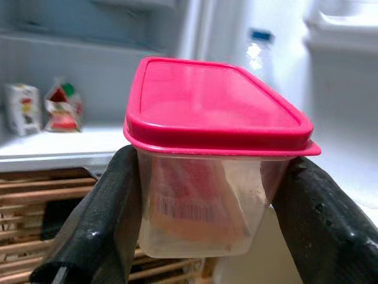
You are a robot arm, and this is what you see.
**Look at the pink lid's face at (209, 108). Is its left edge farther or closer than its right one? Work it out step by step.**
Normal (right, down, forward): [0.10, -0.88, -0.47]
Result: Closer

